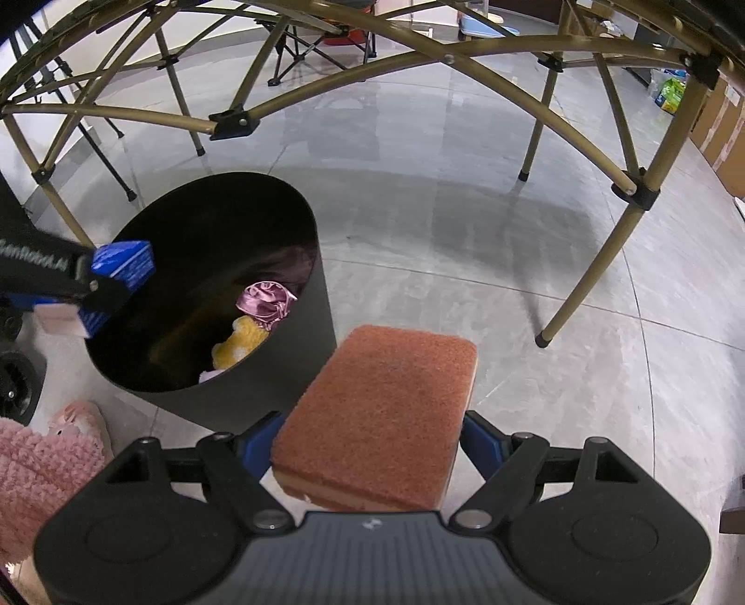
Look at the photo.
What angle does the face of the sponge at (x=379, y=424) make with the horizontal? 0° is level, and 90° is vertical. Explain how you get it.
Normal (right, down, forward): [-0.06, -0.86, -0.50]
Up: [-0.01, -0.52, -0.85]
Result: 28 degrees
